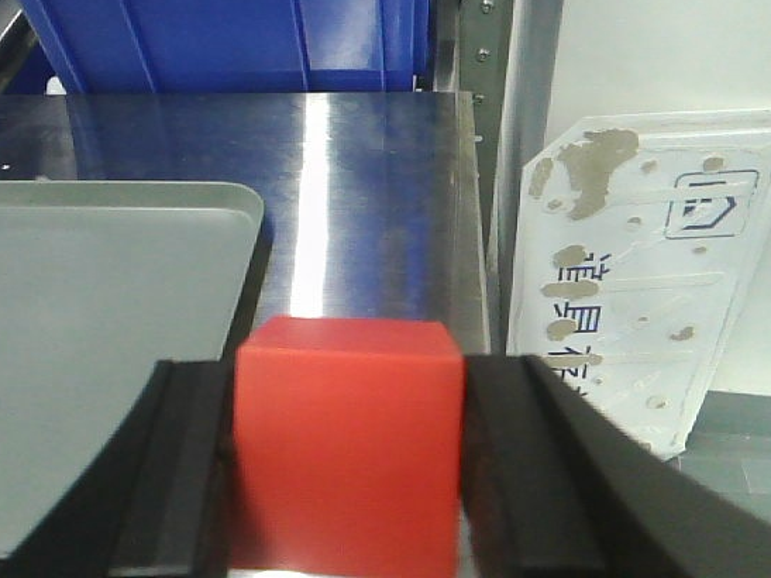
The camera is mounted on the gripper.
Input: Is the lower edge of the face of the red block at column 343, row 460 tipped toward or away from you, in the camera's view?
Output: away
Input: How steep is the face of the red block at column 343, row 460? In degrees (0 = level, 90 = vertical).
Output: 59 degrees
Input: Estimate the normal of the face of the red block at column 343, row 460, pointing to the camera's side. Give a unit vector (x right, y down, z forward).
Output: x=0.03, y=0.22, z=-0.97
